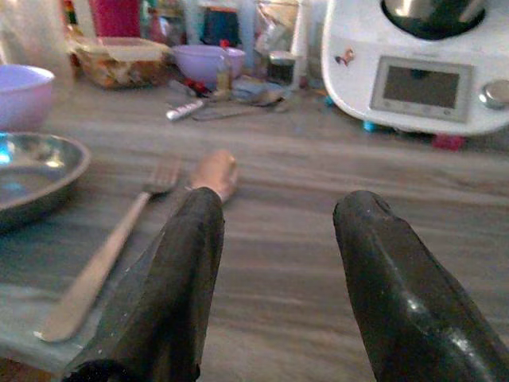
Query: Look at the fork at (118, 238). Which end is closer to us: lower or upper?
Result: lower
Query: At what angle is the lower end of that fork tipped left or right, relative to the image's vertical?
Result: 35 deg left
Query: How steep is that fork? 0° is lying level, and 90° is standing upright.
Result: 0 deg
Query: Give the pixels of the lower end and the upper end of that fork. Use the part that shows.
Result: (46, 341) and (176, 155)
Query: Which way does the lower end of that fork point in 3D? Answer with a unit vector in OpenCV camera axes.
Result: [-0.08, 0.51, -0.86]
